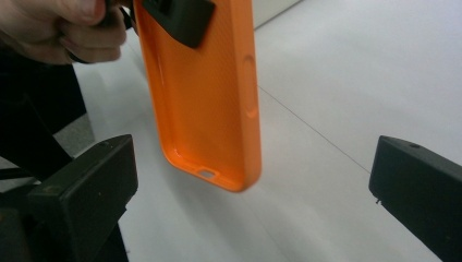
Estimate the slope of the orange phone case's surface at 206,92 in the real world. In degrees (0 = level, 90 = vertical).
62°
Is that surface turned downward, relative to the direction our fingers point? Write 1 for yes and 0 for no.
1
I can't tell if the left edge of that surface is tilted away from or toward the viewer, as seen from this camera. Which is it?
Away from the viewer
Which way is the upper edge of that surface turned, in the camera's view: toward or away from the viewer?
Toward the viewer
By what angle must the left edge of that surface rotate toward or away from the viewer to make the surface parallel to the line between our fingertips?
Turn it toward the viewer by 41°
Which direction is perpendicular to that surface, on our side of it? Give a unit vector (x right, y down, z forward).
(-0.65, 0.39, -0.65)
